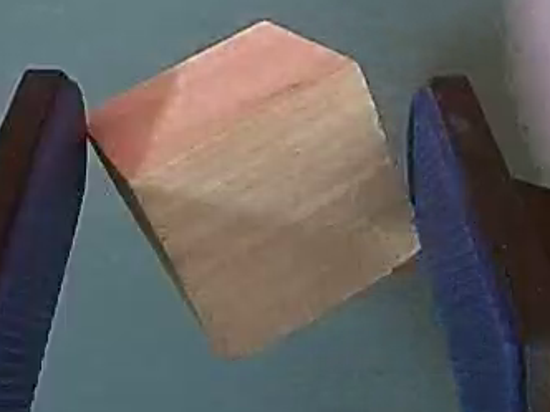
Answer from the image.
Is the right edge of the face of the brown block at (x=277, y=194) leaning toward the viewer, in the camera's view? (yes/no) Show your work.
Normal (right, down, forward): x=0.48, y=0.14, z=-0.86
Result: No.

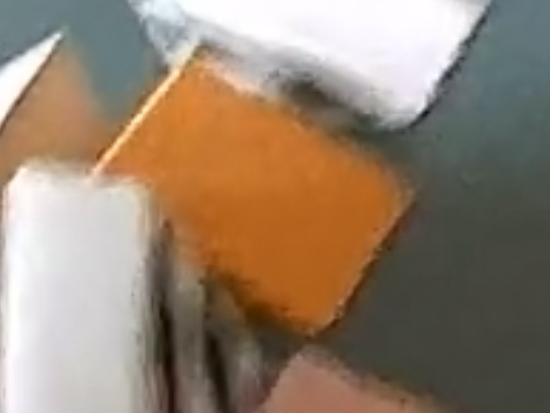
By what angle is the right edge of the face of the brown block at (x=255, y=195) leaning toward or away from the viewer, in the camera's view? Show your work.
Normal (right, down, forward): x=0.20, y=-0.43, z=-0.88
Result: 13° away.

